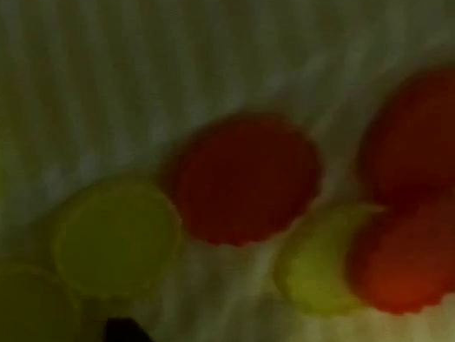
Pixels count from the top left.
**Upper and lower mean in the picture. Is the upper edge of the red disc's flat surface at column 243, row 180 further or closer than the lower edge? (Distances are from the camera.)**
Closer

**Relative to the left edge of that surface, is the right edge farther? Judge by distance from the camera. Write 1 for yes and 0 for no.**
1

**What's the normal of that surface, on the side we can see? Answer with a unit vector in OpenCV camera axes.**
x=0.40, y=0.25, z=-0.88

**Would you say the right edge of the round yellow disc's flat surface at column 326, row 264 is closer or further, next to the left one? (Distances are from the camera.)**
Further

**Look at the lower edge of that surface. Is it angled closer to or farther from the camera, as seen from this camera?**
Farther from the camera

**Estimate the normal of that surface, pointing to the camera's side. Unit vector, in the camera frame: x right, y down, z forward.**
x=0.36, y=0.24, z=-0.90

